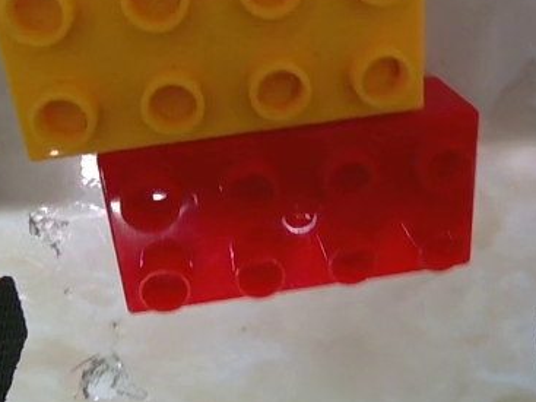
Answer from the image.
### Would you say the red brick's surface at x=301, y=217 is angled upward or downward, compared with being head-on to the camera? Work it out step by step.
Normal (right, down, forward): (0.09, 0.48, -0.87)
Result: Down.

